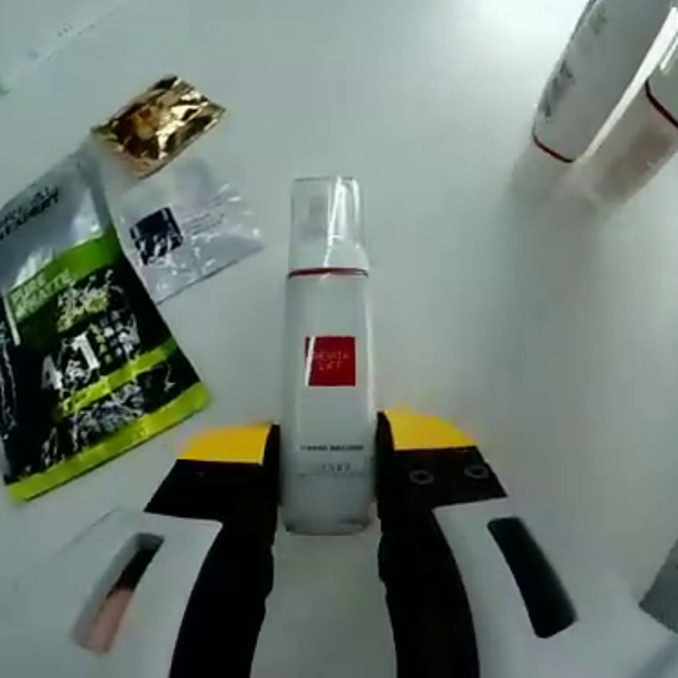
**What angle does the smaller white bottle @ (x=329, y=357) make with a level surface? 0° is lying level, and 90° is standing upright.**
2 degrees

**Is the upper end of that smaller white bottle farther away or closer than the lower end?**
Farther away

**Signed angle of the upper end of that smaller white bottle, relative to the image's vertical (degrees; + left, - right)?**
0

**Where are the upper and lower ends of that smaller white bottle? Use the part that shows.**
(x=325, y=177) and (x=328, y=534)

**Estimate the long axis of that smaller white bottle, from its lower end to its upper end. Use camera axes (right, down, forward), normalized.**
(-0.02, -0.97, 0.25)

